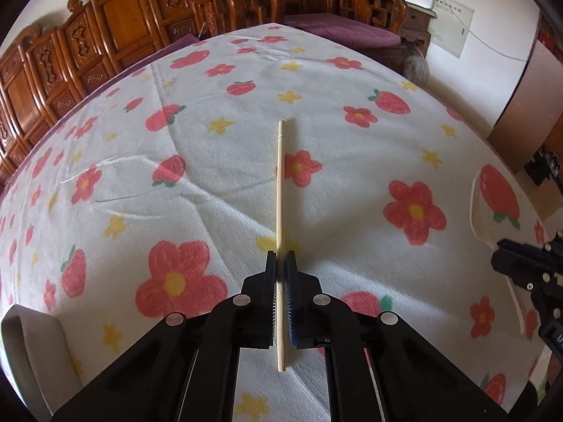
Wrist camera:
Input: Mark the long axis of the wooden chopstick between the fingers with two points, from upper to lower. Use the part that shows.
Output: x=279, y=120 and x=282, y=371
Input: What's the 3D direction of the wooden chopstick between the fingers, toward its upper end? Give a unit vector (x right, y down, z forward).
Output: (-0.01, -0.88, 0.47)
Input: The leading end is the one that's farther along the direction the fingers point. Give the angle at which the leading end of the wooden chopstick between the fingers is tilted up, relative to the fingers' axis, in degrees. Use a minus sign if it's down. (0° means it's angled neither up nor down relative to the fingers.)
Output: 45
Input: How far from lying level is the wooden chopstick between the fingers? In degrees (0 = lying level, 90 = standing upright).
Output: 1 degree
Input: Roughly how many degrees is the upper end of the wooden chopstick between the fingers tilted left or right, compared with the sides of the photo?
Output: left by 1 degree
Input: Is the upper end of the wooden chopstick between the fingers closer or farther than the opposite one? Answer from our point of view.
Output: farther
